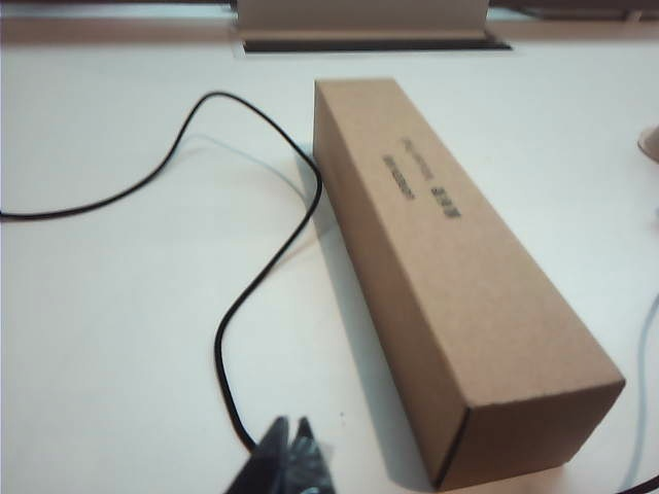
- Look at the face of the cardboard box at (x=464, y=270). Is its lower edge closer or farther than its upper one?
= Closer
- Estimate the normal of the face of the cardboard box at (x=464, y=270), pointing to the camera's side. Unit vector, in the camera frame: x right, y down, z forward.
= (0.04, -0.75, -0.67)
